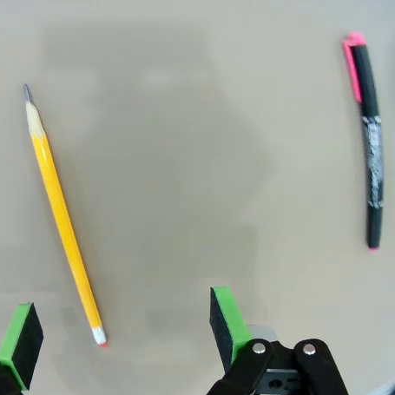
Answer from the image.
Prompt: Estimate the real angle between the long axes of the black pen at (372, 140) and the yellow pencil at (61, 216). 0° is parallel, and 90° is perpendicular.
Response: 6°.

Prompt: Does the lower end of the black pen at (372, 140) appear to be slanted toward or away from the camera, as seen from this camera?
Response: Away from the camera.

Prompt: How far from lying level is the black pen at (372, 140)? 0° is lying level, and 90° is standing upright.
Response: 1°.

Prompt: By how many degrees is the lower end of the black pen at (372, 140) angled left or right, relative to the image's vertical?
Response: Right by 6°.

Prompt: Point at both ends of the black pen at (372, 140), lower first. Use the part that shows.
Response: (374, 249) and (351, 33)

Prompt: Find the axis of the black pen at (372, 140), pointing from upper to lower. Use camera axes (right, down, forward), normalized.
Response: (0.23, 0.91, 0.34)

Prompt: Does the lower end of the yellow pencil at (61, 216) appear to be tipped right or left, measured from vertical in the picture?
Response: Right.

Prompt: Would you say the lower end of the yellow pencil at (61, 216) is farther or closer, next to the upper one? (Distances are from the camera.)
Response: Farther.

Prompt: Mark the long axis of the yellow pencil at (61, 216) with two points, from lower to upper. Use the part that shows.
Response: (104, 346) and (24, 84)

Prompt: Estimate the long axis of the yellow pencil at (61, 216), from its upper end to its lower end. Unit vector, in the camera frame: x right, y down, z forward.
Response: (0.14, 0.93, 0.33)

